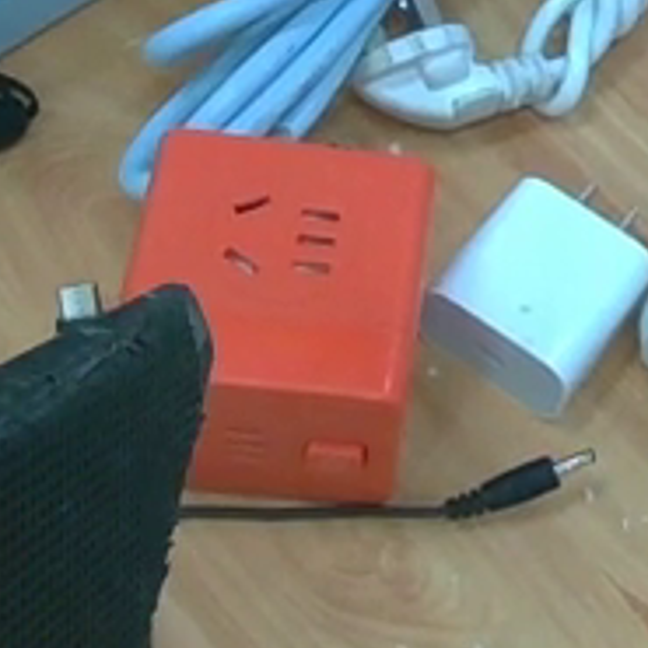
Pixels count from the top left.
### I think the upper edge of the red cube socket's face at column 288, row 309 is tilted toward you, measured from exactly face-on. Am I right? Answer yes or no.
no

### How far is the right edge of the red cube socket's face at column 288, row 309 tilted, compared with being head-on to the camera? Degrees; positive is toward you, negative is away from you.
0

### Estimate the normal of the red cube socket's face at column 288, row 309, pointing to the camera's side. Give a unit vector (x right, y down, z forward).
[0.02, -0.46, -0.89]

